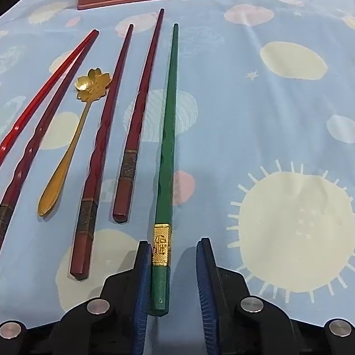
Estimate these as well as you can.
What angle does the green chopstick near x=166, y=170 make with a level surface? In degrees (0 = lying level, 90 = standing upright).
1 degree
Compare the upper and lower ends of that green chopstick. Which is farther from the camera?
upper
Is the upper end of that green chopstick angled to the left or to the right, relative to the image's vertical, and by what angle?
4 degrees right
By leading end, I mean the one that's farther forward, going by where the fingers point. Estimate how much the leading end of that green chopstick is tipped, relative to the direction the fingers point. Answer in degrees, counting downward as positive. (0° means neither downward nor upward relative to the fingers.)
-40
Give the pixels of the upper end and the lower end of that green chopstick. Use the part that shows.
x=176, y=24 and x=158, y=316
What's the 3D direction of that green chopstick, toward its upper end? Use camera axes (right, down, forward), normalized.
[0.03, -0.81, 0.58]
